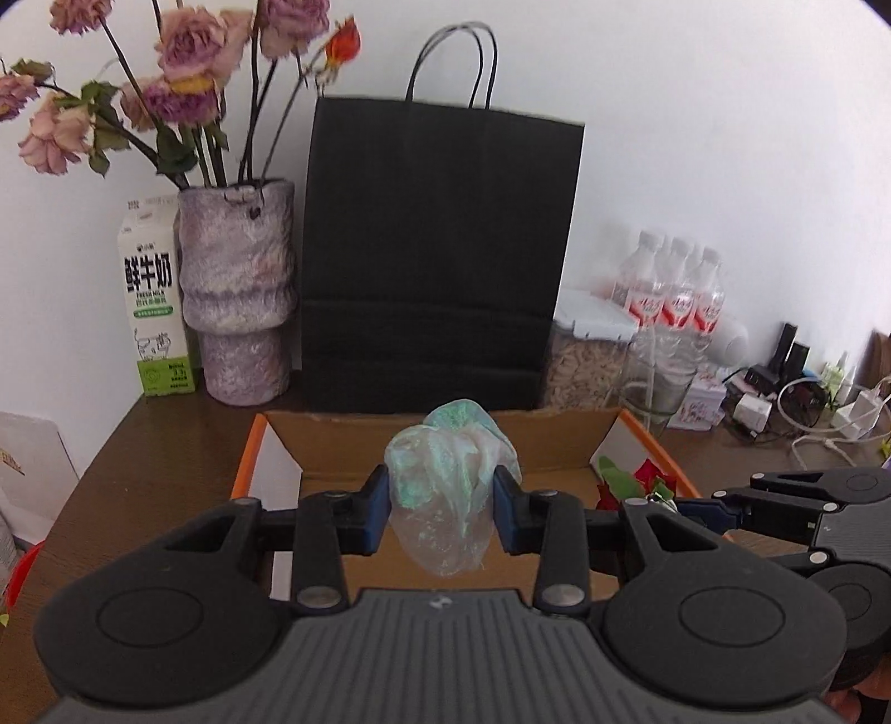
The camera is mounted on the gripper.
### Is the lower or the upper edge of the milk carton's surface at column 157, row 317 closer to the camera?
the upper edge

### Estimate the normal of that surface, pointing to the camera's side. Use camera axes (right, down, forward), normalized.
[0.36, 0.44, -0.82]

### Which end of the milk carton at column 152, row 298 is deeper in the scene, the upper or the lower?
the lower end

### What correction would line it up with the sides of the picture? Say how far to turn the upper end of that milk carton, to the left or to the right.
turn it to the right by 7 degrees

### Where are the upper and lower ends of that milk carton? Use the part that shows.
column 146, row 198 and column 169, row 396

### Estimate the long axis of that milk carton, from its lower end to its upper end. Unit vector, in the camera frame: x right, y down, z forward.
[0.11, -0.90, -0.42]

